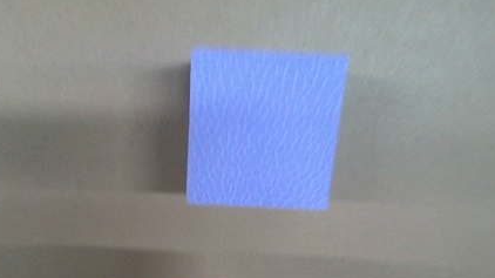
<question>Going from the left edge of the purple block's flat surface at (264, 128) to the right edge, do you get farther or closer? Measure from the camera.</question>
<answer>Farther.</answer>
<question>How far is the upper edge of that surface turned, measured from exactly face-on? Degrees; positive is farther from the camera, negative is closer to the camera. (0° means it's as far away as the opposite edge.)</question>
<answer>-3</answer>
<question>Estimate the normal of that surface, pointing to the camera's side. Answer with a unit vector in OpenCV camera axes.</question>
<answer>(0.11, 0.08, -0.99)</answer>
